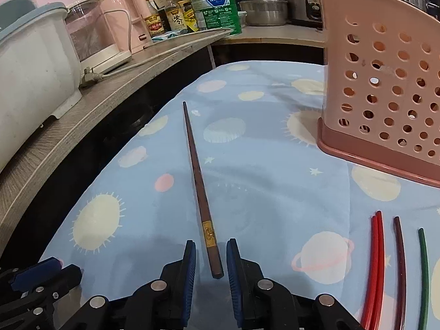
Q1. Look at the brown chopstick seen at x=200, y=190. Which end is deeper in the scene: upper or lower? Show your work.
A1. Ends: upper x=184, y=101; lower x=218, y=278
Axis, lower to upper (right, down, forward): (-0.21, -0.66, 0.72)
Result: The upper end.

